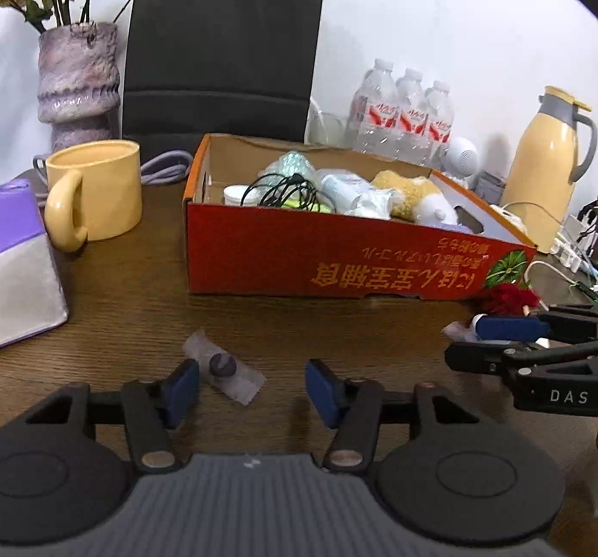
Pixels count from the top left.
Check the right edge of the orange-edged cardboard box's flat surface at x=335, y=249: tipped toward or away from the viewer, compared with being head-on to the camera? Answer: away from the viewer
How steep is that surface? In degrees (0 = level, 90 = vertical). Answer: 86°
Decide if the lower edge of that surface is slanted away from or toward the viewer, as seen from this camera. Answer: away from the viewer
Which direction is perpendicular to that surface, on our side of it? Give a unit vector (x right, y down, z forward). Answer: [0.18, 0.65, -0.74]
